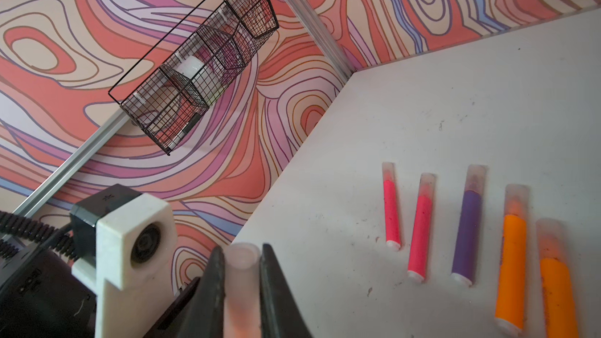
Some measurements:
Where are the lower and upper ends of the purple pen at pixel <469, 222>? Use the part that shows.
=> <461, 282> and <476, 164>
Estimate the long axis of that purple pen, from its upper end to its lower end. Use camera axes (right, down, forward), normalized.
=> [-0.45, 0.76, -0.47]
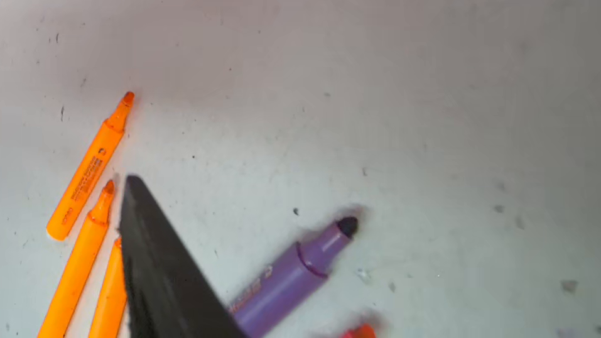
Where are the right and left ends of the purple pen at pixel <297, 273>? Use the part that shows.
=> <358, 220> and <237, 325>
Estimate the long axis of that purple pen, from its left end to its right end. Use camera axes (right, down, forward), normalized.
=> [0.68, -0.67, -0.29]
